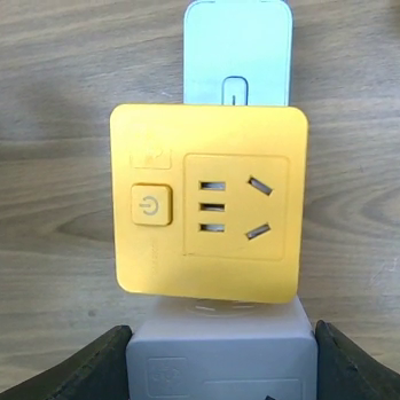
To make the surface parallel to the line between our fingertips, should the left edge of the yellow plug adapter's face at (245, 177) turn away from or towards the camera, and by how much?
turn it 7° towards the camera
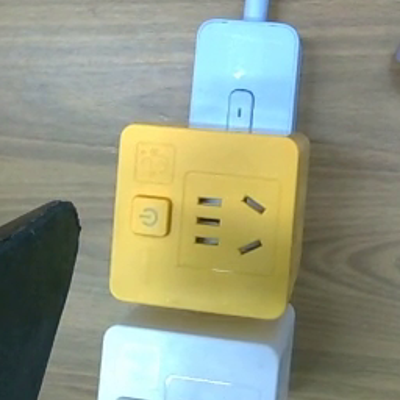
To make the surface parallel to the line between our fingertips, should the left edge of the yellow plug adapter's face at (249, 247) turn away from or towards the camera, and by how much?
turn it 5° towards the camera
